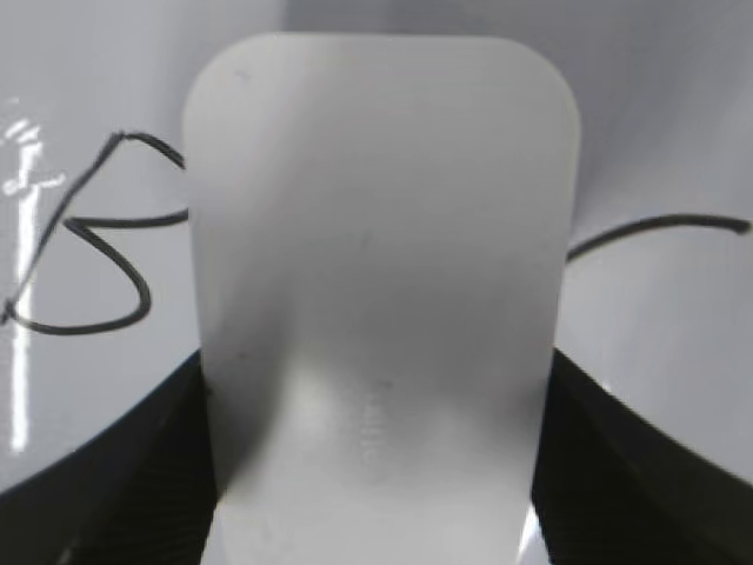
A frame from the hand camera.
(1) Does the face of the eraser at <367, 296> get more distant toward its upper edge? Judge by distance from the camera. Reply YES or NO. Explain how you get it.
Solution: Normal (right, down, forward): (-0.01, 0.35, -0.94)
Result: NO
